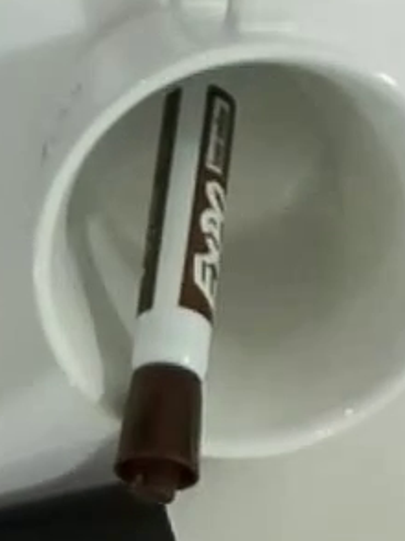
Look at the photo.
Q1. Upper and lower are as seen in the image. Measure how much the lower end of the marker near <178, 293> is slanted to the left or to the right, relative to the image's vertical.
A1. 7 degrees left

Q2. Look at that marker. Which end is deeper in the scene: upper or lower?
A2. upper

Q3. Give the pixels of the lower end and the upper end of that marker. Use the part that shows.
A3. <153, 501> and <203, 84>

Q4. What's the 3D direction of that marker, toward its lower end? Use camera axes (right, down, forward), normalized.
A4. [-0.09, 0.83, -0.54]

